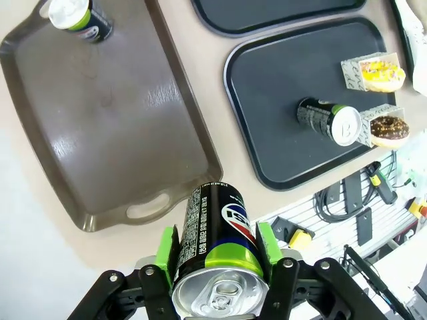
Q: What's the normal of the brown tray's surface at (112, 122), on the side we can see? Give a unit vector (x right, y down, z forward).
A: x=0.12, y=0.33, z=-0.94
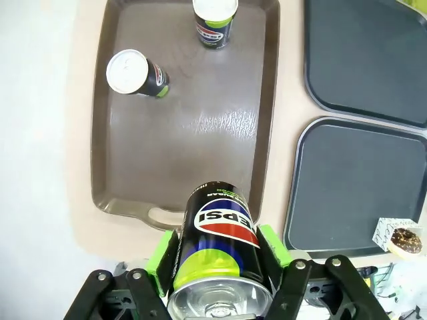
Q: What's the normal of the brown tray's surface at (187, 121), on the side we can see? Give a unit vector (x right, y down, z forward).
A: x=-0.03, y=0.19, z=-0.98
